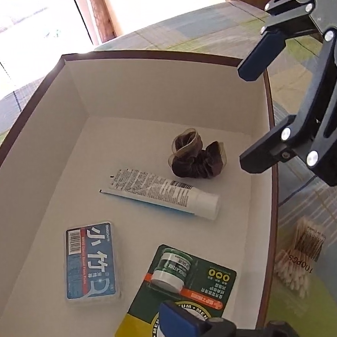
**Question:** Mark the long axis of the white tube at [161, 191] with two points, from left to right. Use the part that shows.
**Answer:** [103, 177] and [219, 207]

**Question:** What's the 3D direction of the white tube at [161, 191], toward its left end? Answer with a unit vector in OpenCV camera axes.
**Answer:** x=-0.89, y=-0.18, z=0.41

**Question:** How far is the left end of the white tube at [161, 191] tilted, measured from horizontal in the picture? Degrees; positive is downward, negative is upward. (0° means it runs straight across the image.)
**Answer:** -15

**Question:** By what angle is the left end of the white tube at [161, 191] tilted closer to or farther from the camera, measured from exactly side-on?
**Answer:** 26° farther from the camera

